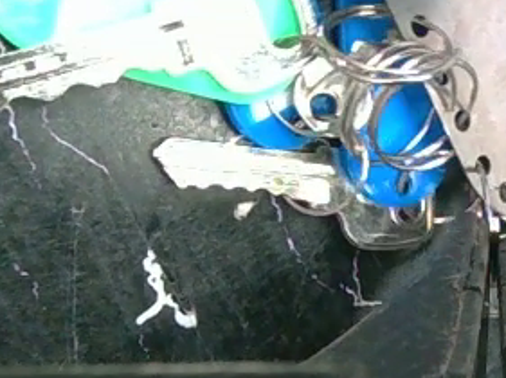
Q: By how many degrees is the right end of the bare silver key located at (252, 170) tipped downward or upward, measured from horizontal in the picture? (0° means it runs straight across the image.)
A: down by 6 degrees
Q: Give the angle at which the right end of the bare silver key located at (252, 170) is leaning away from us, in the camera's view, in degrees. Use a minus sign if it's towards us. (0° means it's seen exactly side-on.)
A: 17
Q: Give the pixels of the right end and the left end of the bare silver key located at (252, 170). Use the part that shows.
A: (346, 179) and (152, 159)
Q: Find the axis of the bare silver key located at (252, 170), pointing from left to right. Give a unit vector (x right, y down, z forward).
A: [0.95, 0.10, 0.29]
